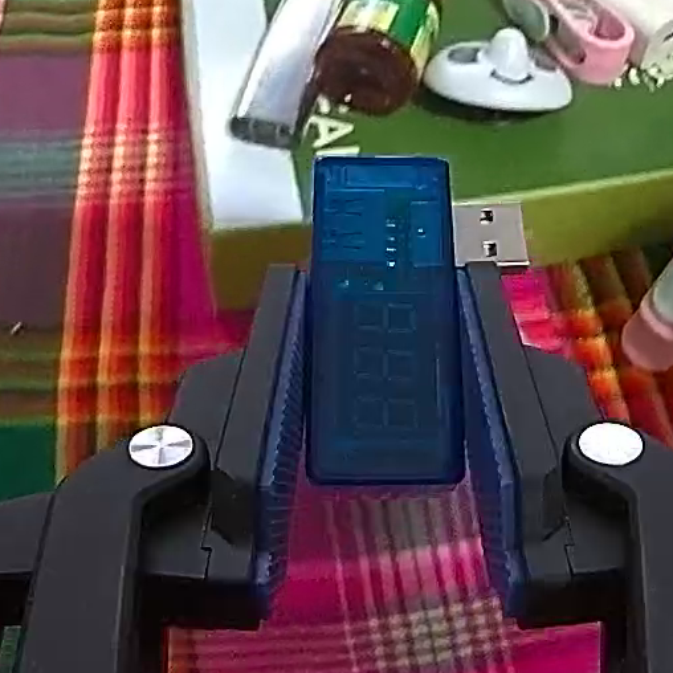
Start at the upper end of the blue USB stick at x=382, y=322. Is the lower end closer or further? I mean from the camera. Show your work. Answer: Ends: lower x=384, y=488; upper x=379, y=156
Axis, upper to lower (right, down, forward): x=-0.01, y=0.95, z=-0.31
Result: Closer
